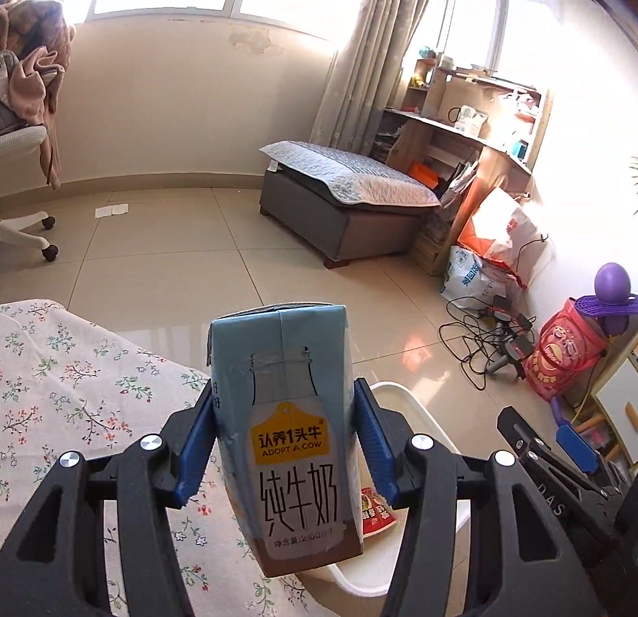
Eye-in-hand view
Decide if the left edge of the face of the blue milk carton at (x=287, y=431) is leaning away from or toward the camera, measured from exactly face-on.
Toward.
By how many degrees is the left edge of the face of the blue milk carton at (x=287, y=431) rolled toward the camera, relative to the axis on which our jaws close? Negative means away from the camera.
7
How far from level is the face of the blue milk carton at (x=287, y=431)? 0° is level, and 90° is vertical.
43 degrees.
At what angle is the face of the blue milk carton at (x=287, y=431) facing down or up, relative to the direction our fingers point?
Up by 21 degrees.
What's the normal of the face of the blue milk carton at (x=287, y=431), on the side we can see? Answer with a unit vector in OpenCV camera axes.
(0.24, -0.11, -0.96)
